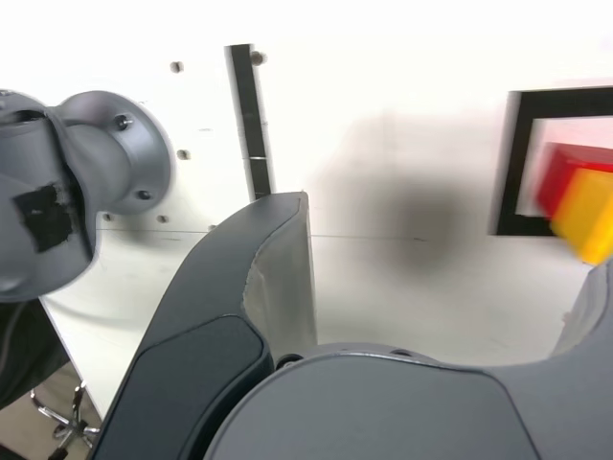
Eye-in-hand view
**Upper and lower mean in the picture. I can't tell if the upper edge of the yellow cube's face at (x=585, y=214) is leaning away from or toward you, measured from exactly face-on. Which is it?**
Away from me.

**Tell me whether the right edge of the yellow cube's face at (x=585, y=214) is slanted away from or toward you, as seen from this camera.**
Toward me.

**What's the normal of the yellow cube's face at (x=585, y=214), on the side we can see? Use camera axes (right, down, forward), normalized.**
[-0.99, -0.12, 0.08]

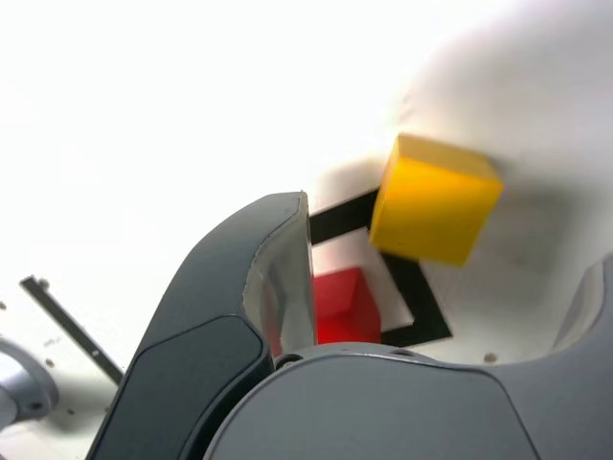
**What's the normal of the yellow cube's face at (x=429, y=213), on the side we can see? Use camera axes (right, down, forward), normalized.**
[-0.20, 0.49, -0.85]

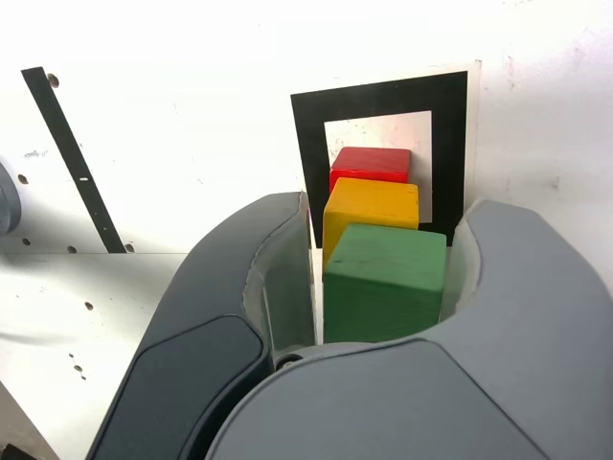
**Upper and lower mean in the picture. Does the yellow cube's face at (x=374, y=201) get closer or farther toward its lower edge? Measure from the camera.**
Closer.

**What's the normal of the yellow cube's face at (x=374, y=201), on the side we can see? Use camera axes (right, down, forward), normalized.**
[-0.05, -0.85, -0.52]

